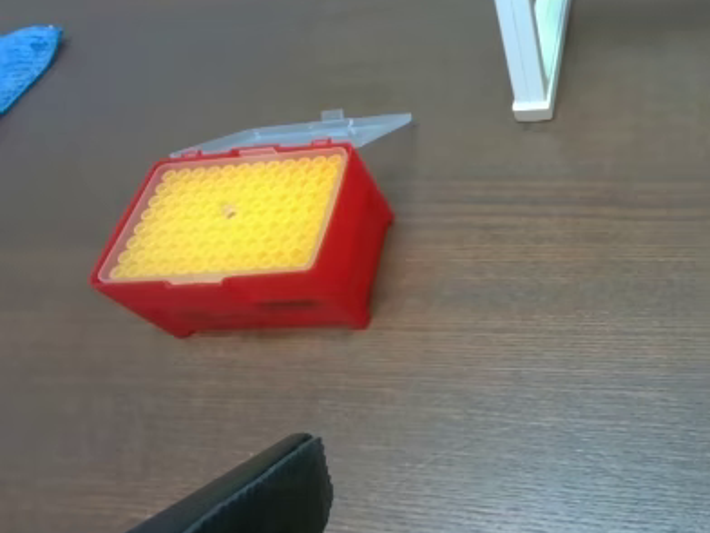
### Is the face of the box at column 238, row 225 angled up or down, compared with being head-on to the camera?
up

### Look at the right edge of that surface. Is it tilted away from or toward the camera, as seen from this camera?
toward

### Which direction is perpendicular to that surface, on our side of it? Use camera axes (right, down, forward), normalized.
(-0.41, -0.55, -0.72)

